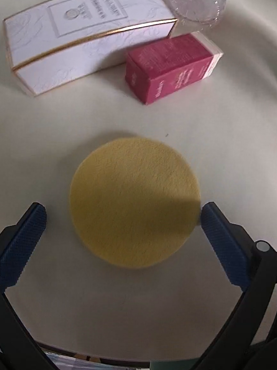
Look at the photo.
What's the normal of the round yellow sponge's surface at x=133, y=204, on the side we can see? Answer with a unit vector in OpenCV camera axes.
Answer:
x=0.09, y=-0.16, z=-0.98
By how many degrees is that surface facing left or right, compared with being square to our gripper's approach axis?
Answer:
1 degree right
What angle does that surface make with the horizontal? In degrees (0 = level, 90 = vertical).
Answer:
1 degree
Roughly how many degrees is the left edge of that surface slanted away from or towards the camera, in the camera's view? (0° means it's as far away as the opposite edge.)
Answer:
4 degrees towards
